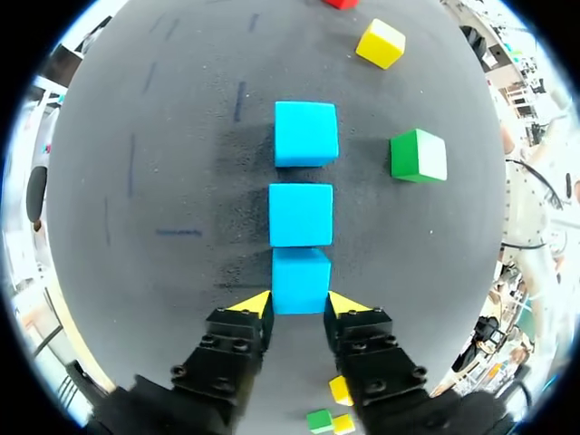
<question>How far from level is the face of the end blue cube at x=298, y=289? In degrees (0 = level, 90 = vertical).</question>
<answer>2°.</answer>
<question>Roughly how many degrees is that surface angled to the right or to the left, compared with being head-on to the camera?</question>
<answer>Right by 7°.</answer>
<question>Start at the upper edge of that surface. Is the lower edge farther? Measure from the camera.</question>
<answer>Yes.</answer>
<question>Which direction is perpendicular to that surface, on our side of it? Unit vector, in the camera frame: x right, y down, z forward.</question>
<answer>x=0.07, y=0.09, z=-0.99</answer>
